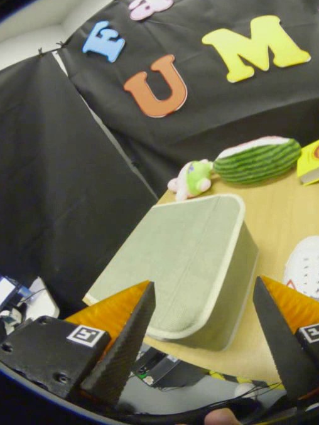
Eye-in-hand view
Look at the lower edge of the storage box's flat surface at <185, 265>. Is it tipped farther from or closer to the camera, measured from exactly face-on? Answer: closer to the camera
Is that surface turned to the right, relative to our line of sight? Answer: no
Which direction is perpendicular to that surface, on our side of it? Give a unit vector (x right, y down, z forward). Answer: x=-0.54, y=-0.69, z=-0.49
